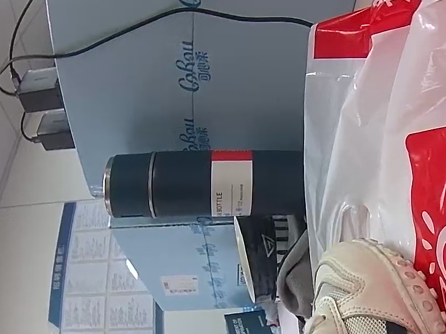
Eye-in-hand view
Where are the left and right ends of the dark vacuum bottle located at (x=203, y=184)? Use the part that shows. (x=104, y=189) and (x=304, y=182)
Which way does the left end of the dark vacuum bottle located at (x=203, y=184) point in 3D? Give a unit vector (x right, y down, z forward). x=-1.00, y=0.01, z=0.01
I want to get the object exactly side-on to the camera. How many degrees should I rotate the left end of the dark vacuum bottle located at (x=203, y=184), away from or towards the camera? turn it 3 degrees towards the camera
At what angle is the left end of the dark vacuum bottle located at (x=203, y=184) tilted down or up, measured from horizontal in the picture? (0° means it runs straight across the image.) 2 degrees down
